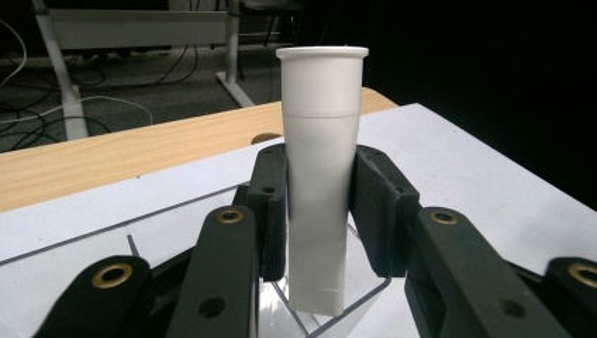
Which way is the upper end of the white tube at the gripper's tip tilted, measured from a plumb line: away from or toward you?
away
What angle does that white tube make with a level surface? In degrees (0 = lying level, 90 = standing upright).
64 degrees
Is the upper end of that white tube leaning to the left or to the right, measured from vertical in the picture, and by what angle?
1 degree right
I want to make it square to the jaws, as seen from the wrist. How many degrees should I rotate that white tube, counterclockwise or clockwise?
0 degrees
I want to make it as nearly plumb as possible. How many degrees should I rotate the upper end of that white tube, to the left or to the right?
turn it 16 degrees right
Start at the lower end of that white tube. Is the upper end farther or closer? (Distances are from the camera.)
closer
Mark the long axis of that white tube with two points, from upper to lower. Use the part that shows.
(321, 47) and (314, 314)
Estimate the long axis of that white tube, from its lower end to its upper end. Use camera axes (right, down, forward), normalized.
x=0.00, y=-0.96, z=-0.29
